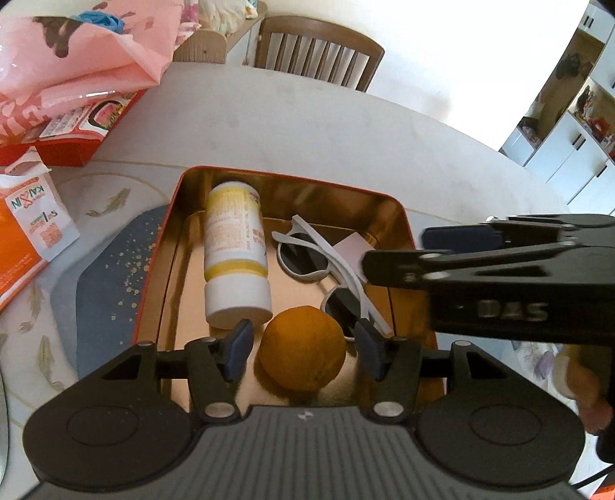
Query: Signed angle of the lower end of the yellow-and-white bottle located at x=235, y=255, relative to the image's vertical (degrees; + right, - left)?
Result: 6
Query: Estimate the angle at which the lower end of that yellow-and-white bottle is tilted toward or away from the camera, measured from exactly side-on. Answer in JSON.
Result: {"direction": "toward", "degrees": 32}
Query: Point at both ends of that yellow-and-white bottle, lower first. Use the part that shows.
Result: x=244, y=329 and x=229, y=181
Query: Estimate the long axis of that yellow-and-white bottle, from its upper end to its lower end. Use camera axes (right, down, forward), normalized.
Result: x=0.21, y=0.85, z=-0.48
